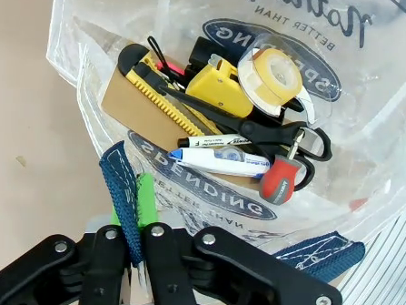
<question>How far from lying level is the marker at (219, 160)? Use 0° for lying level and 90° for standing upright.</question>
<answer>8°</answer>
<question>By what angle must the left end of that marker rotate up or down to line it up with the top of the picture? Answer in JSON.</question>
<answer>{"turn": "down", "degrees": 6}</answer>
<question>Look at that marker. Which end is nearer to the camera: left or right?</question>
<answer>the left end</answer>
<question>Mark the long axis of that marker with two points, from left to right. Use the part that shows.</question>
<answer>(169, 155) and (270, 165)</answer>
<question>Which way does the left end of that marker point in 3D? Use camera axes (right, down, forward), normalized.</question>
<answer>(-0.91, -0.11, -0.41)</answer>
